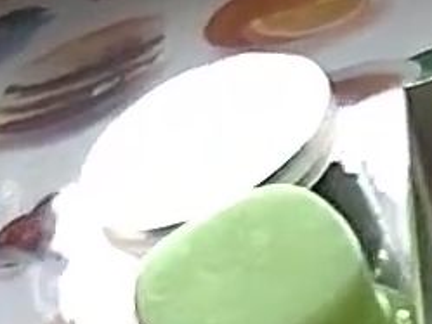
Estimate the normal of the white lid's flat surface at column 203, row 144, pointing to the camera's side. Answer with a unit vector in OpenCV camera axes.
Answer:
(-0.41, -0.75, -0.52)
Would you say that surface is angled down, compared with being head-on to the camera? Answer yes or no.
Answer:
No
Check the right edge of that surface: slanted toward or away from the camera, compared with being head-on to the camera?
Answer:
Toward the camera
